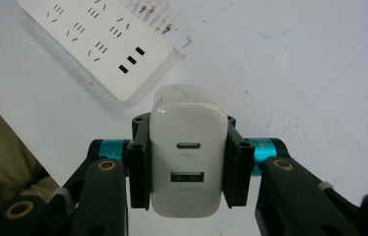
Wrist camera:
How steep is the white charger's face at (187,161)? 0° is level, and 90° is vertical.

26°.

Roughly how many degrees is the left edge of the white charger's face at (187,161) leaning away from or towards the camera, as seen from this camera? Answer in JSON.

{"direction": "towards", "degrees": 7}

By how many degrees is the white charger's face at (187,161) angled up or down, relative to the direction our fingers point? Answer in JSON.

{"direction": "up", "degrees": 2}

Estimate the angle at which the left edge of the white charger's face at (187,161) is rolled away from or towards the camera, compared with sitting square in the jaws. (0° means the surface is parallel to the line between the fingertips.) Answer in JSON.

{"direction": "away", "degrees": 1}

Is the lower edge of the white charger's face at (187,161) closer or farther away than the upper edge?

Farther away.

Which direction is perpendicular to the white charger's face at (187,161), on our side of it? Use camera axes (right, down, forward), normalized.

[0.11, 0.27, -0.96]

